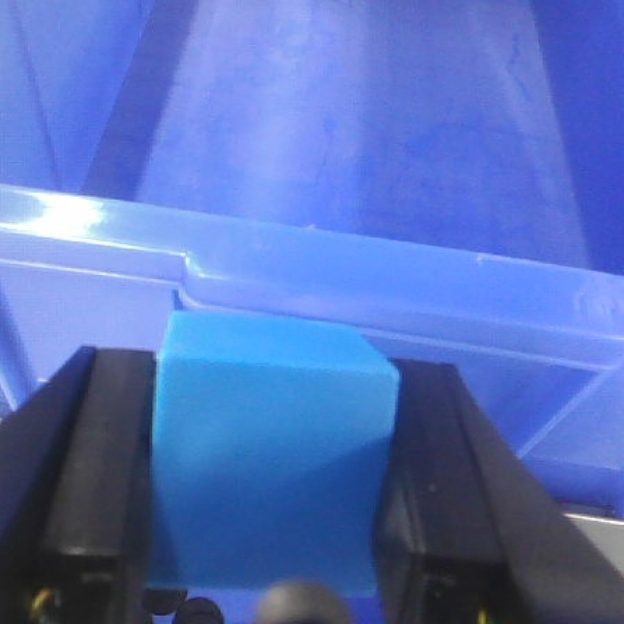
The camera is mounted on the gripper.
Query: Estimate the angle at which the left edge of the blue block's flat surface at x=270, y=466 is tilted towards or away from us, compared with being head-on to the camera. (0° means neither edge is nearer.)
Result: towards us by 6°
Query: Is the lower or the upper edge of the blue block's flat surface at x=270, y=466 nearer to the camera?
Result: the upper edge
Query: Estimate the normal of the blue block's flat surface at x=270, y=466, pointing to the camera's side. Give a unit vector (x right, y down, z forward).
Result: [0.15, 0.33, -0.93]
